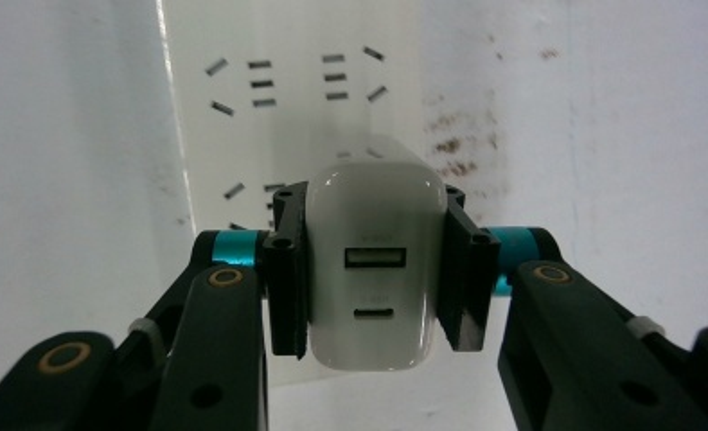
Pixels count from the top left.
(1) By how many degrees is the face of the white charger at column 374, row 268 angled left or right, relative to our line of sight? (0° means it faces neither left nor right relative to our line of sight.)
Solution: Right by 7°.
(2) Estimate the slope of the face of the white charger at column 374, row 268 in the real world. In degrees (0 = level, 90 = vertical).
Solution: 10°.
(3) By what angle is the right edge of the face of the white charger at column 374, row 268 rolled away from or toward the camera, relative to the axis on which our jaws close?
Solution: Toward by 1°.
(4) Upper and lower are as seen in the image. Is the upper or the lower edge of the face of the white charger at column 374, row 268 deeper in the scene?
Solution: Lower.
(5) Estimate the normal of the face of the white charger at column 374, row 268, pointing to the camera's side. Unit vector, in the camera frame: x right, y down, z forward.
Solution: x=0.06, y=0.27, z=-0.96
